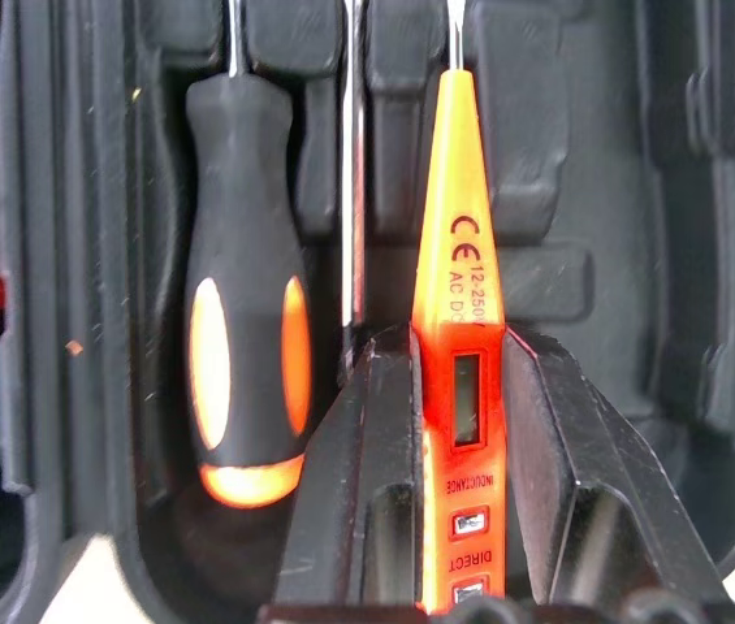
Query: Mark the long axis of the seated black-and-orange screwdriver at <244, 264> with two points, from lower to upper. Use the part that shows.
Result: <247, 507> and <243, 1>
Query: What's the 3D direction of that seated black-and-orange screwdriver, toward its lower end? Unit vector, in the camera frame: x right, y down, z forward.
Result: x=0.02, y=1.00, z=-0.05
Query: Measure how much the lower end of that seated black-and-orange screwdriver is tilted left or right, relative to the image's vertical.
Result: 0 deg
